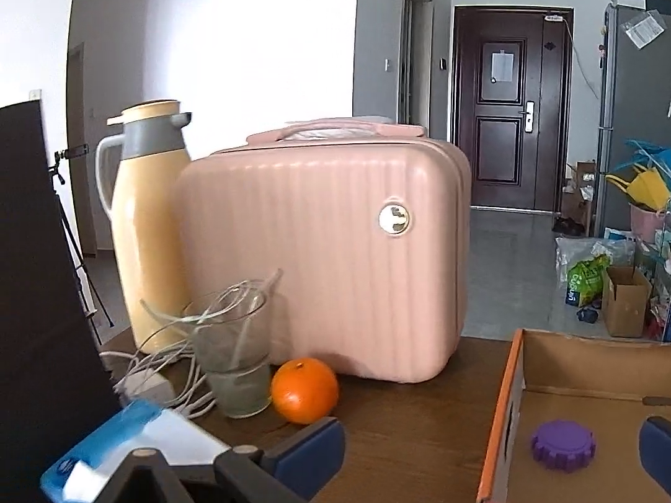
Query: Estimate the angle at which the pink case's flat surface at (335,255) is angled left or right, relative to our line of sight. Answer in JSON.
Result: {"direction": "left", "degrees": 24}
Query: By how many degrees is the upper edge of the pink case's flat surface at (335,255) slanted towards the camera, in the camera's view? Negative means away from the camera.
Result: 20
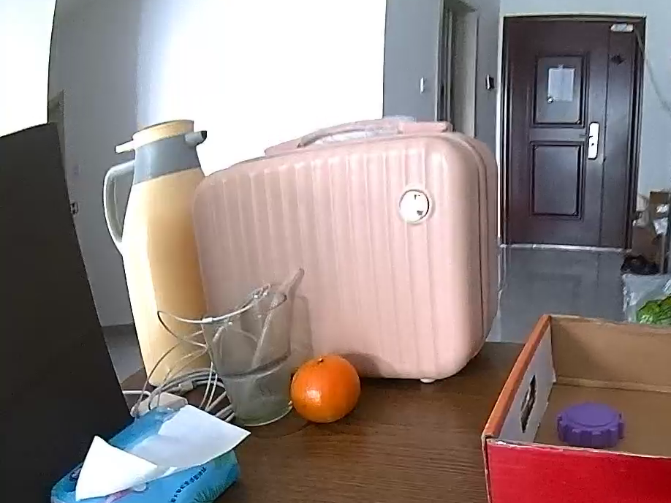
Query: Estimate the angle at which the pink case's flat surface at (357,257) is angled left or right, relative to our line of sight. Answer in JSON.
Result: {"direction": "left", "degrees": 24}
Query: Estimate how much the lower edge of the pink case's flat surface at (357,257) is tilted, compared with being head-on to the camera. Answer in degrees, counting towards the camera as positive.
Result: -15
